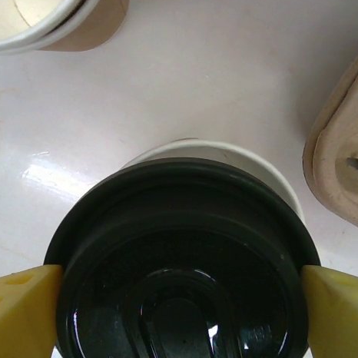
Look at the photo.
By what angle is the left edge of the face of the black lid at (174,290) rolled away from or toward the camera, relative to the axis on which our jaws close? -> 0°
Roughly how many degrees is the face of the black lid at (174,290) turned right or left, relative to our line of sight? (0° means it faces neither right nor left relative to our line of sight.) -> left by 1°
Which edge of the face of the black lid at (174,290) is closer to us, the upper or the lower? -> upper
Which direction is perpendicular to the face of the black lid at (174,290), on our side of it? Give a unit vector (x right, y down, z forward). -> (-0.01, 0.17, -0.99)
